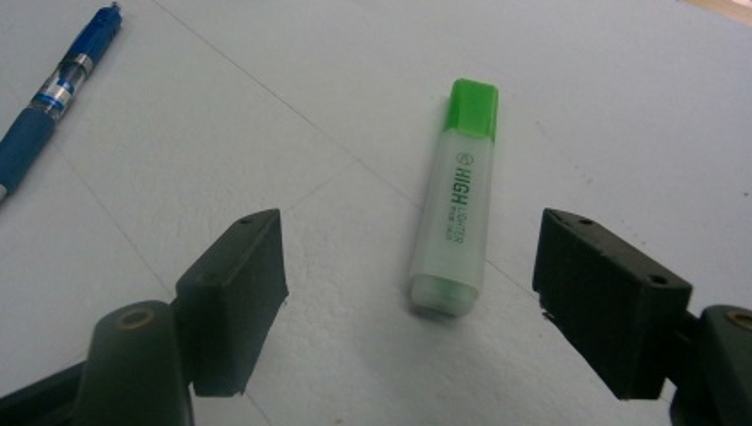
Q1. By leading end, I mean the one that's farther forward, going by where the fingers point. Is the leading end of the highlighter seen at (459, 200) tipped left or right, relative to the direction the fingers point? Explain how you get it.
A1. Ends: upper (478, 80); lower (440, 315)
Axis, lower to upper (right, down, forward): [0.25, -0.79, 0.57]
Fingers: [-0.01, -0.31, 0.95]
Result: Right.

